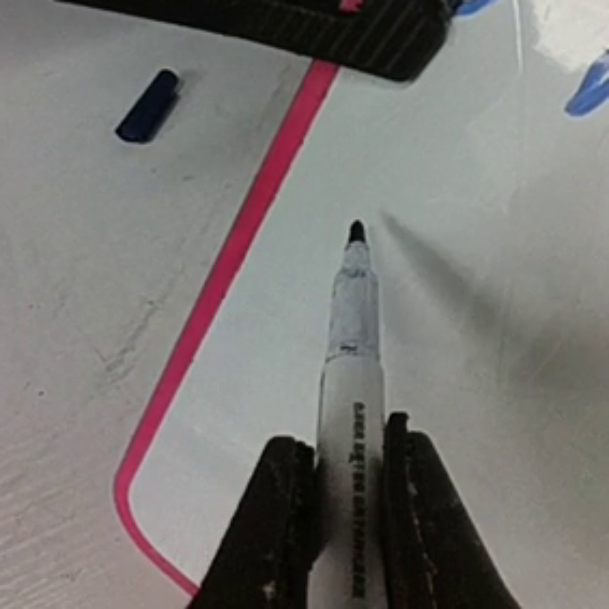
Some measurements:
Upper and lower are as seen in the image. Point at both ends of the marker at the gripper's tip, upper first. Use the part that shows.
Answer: [355, 222] and [346, 608]
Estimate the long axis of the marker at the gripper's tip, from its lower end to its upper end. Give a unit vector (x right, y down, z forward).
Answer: x=0.07, y=-0.62, z=0.78
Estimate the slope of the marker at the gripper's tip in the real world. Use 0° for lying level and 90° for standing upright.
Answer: 28 degrees.
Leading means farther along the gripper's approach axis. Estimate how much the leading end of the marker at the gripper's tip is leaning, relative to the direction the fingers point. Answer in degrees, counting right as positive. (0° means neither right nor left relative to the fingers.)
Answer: 2
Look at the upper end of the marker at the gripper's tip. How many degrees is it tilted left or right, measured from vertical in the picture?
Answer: 1 degree right.
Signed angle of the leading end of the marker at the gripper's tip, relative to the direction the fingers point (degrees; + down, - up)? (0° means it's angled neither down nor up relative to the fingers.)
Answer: 4
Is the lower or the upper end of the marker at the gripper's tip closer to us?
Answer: Lower.
